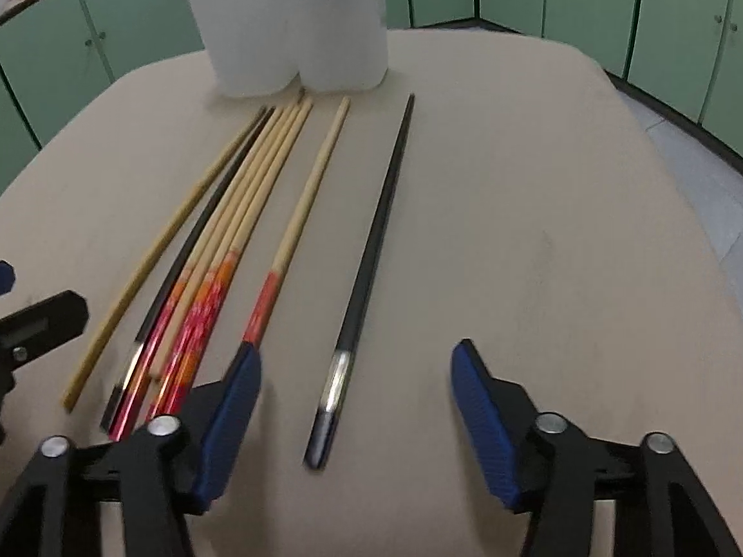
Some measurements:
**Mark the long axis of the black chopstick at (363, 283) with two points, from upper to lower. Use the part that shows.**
(412, 95) and (311, 471)

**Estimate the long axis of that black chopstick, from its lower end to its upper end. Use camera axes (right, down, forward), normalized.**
x=0.20, y=-0.78, z=0.59

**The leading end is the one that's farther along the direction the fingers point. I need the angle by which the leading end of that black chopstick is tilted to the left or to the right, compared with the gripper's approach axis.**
Right by 15 degrees.

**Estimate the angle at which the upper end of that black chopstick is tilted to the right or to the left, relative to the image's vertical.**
Right by 15 degrees.

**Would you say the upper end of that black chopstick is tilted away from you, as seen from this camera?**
Yes.

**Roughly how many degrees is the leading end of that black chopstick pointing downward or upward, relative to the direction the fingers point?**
Up by 34 degrees.

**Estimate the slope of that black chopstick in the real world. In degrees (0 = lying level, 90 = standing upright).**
0 degrees.

